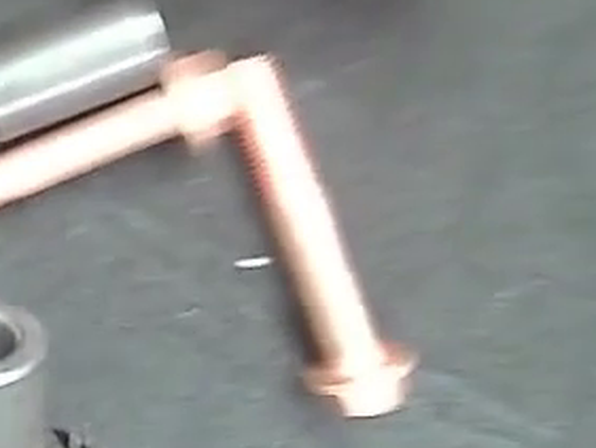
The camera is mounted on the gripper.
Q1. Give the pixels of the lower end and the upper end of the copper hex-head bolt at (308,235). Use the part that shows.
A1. (374,416) and (244,58)

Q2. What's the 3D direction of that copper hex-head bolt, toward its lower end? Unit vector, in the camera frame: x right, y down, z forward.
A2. (0.32, 0.89, 0.33)

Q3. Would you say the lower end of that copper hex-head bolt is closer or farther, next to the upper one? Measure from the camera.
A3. Farther

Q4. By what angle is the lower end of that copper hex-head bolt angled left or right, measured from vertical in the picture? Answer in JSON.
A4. {"direction": "right", "degrees": 20}

